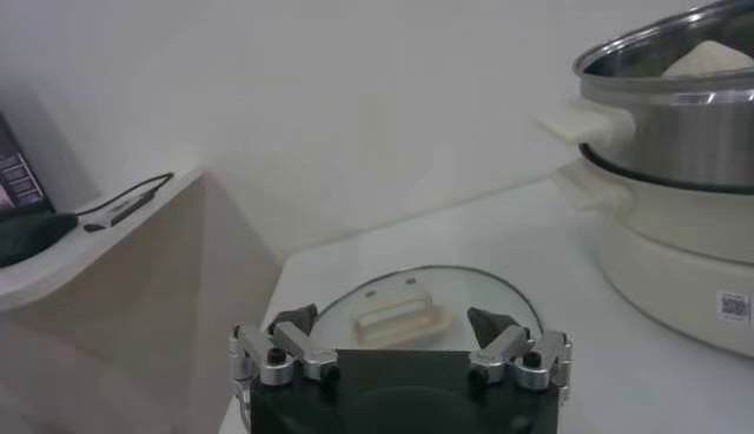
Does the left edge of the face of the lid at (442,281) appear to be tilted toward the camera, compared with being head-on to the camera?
No.
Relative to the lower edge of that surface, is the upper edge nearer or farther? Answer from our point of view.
Farther.
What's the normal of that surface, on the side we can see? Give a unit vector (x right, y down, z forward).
[-0.30, -0.85, -0.43]
